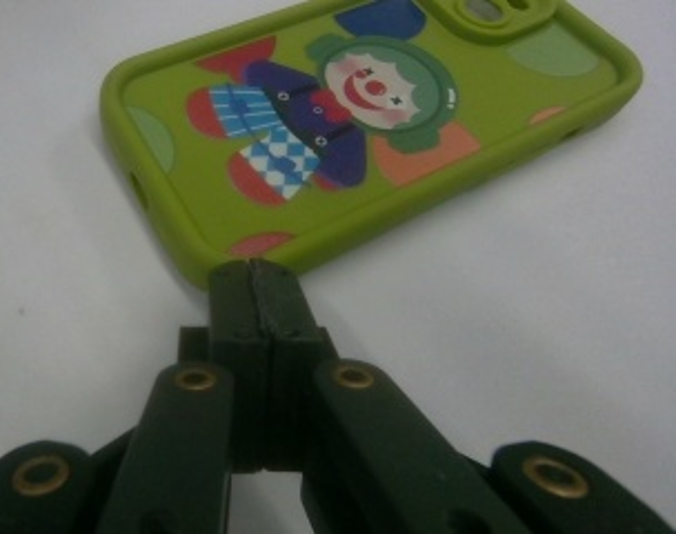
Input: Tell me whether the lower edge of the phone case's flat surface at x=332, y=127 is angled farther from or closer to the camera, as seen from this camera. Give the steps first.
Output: Normal (right, down, forward): x=0.27, y=-0.43, z=-0.86
Result: closer
